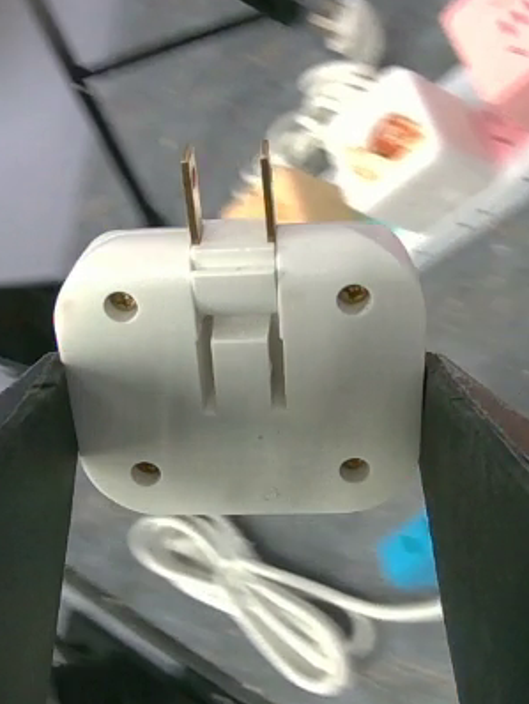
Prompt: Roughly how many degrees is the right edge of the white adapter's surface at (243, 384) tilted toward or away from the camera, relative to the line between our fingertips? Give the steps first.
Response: Normal (right, down, forward): x=-0.02, y=0.48, z=-0.88
Line between the fingertips: x=1.00, y=0.00, z=0.00
Result: 1 deg toward the camera

